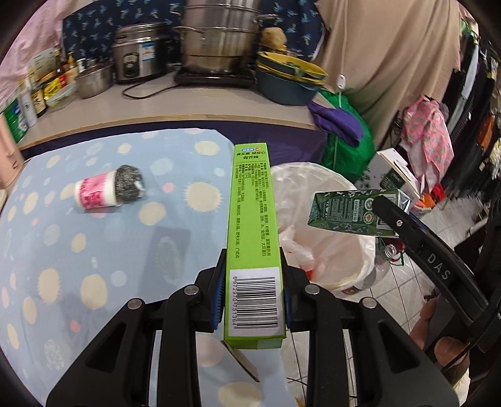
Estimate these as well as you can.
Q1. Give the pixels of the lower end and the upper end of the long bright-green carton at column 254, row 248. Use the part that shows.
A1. column 255, row 351 and column 252, row 142

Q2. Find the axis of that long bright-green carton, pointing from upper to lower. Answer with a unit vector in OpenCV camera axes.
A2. [0.00, 0.75, -0.66]

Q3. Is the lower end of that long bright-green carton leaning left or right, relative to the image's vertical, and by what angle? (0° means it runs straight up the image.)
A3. right by 1 degree

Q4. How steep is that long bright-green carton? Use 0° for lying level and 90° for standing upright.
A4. 4 degrees

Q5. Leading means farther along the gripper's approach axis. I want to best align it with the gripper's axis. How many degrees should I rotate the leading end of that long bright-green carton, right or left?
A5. 0 degrees

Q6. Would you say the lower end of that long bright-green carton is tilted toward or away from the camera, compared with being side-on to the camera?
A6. toward

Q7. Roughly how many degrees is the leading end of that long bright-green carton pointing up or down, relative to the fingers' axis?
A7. up by 33 degrees

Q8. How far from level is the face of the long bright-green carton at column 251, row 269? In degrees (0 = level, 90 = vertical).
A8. 19 degrees

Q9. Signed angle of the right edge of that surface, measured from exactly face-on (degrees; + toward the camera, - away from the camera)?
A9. 7

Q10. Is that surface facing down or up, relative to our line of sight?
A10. up

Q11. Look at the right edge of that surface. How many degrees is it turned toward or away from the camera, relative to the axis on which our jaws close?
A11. toward by 8 degrees

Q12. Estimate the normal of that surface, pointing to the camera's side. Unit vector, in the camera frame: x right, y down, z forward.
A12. [-0.12, -0.66, -0.74]

